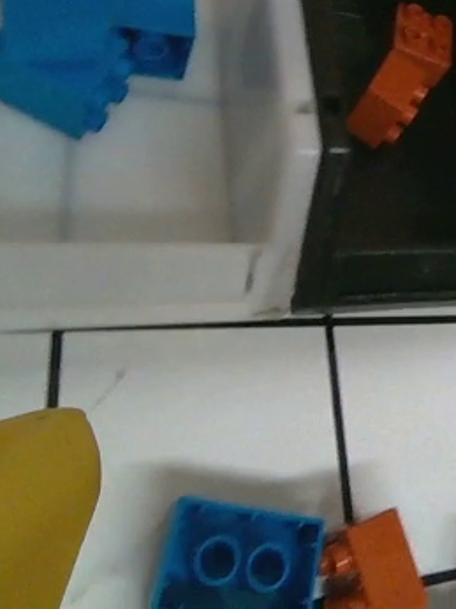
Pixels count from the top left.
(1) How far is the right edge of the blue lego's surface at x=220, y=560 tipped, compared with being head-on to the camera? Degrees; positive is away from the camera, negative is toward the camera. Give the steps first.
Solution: Normal (right, down, forward): [0.18, -0.34, -0.92]
Result: 10
